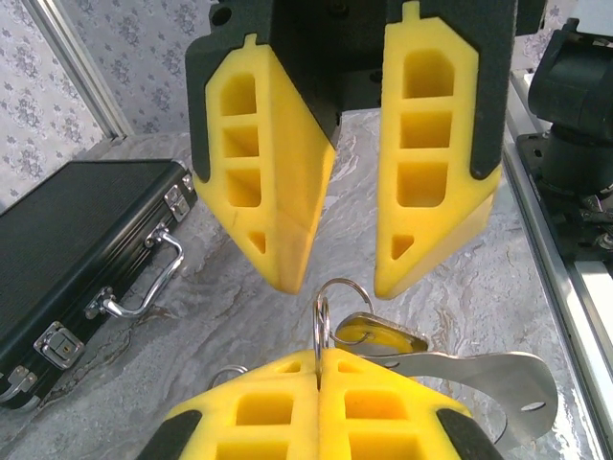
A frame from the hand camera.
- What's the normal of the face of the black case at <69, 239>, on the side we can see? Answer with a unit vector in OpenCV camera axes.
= [-0.18, -0.73, -0.66]
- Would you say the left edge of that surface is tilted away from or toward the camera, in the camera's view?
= away from the camera
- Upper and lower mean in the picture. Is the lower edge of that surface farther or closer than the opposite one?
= closer
